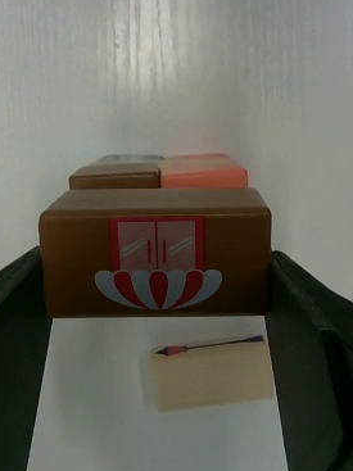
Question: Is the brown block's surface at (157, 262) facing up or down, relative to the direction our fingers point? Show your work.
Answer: Normal (right, down, forward): (-0.02, 0.30, -0.95)
Fingers: (0.00, -0.81, 0.59)
Result: up

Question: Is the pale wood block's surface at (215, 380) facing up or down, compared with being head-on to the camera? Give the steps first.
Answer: Normal (right, down, forward): (0.02, 0.22, -0.98)
Result: down

